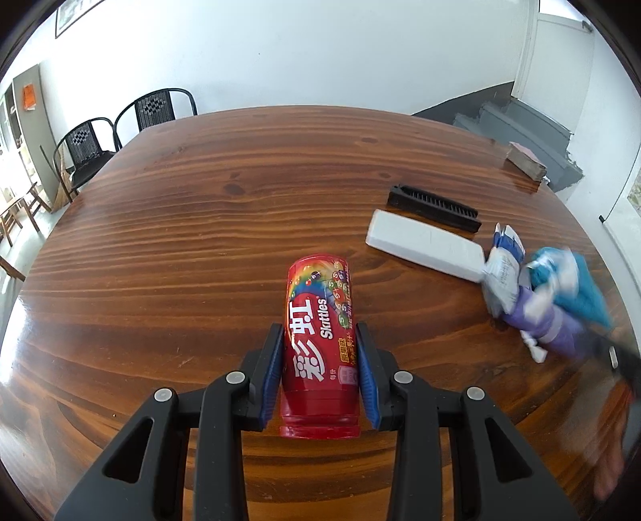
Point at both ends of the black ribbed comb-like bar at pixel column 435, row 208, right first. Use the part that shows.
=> column 480, row 226 and column 389, row 192
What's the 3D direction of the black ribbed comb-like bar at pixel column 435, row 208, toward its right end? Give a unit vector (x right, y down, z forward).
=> x=0.94, y=0.30, z=-0.18
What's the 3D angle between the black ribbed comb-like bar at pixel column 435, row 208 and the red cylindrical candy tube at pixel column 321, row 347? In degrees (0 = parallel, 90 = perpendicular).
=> 68 deg.
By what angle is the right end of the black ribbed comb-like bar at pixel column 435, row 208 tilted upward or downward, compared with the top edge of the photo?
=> Down by 20 deg.
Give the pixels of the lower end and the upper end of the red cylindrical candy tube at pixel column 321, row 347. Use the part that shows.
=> column 323, row 439 and column 318, row 254
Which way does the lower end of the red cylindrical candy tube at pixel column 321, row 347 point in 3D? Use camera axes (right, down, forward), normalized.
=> x=0.03, y=0.81, z=-0.59
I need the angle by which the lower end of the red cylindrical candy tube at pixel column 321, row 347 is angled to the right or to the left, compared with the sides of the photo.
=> Right by 2 deg.
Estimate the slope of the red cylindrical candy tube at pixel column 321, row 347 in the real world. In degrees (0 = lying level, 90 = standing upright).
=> 4 deg.
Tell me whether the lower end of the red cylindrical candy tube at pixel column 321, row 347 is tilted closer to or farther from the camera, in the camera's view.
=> Closer.
